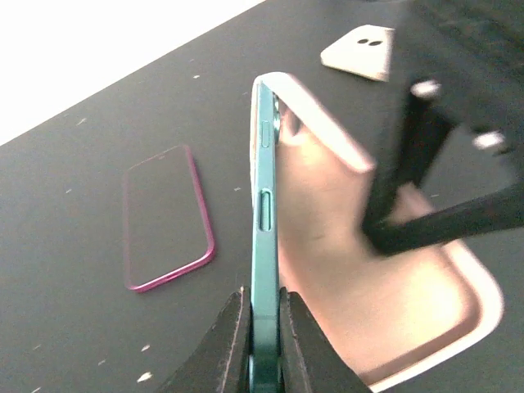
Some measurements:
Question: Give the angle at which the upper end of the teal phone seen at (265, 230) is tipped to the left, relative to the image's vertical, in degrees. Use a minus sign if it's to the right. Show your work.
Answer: Ends: upper (265, 81); lower (265, 392)
Result: 0

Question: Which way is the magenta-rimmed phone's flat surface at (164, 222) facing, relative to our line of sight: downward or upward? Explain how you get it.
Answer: Normal (right, down, forward): [-0.28, -0.62, -0.73]
Result: up

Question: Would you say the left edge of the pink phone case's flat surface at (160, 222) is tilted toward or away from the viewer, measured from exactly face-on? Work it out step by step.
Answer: Normal (right, down, forward): [-0.28, -0.62, -0.73]
Result: away

